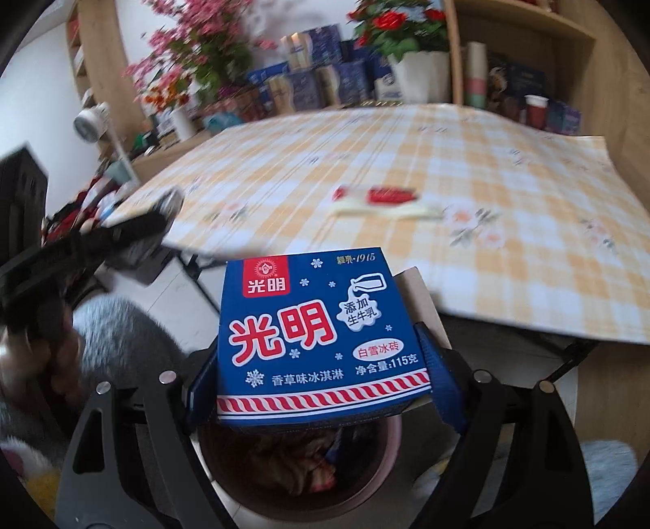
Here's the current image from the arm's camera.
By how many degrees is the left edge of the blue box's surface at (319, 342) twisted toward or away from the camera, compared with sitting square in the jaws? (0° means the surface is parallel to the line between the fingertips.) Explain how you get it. Normal (right, down, forward): [0.05, -0.69, -0.72]
Line between the fingertips: [1.00, 0.00, 0.00]
Result: toward the camera by 3°
